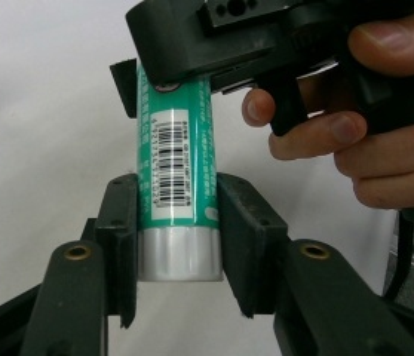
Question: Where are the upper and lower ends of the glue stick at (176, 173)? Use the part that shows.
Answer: (172, 65) and (181, 280)

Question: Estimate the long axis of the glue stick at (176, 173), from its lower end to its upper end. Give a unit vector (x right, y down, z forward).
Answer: [-0.06, -0.96, 0.26]

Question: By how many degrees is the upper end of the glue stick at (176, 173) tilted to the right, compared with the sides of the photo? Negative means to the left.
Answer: -2

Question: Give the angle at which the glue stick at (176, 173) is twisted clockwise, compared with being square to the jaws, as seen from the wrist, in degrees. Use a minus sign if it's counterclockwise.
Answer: -1

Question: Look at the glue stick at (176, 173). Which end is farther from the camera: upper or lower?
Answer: upper

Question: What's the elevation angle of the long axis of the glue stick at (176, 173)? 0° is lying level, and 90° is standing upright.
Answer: 26°

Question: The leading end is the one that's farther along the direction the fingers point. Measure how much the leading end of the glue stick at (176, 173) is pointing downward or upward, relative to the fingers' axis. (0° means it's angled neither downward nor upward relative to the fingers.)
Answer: 57° up

